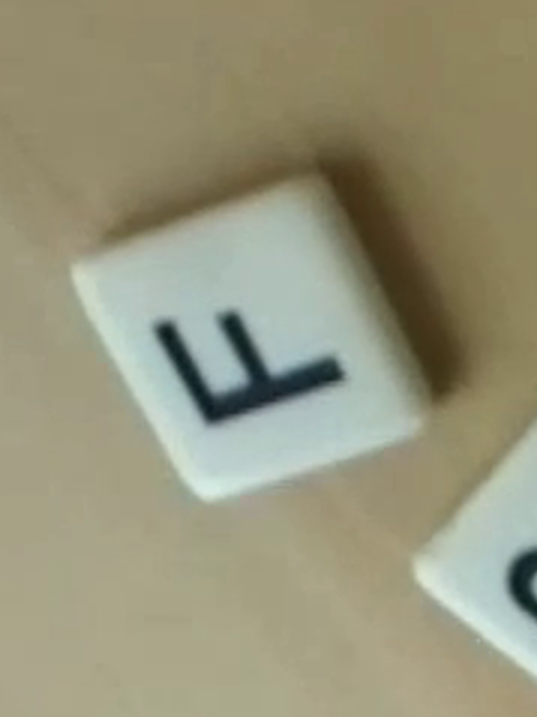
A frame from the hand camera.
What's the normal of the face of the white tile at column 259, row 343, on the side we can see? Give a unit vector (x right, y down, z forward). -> (-0.30, 0.31, -0.90)
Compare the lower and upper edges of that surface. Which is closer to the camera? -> upper
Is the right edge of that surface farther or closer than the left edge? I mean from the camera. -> closer
